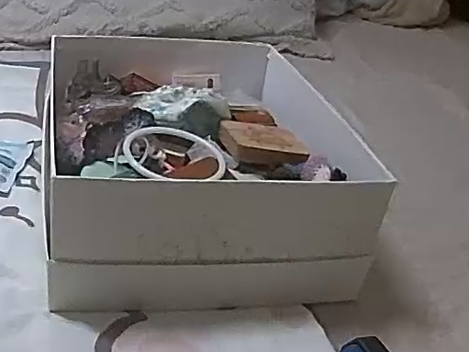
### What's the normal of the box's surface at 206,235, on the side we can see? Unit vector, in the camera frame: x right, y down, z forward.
x=0.26, y=0.50, z=-0.82

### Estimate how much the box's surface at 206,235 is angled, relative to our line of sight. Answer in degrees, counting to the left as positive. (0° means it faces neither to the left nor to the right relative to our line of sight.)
-16

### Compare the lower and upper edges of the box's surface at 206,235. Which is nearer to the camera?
upper

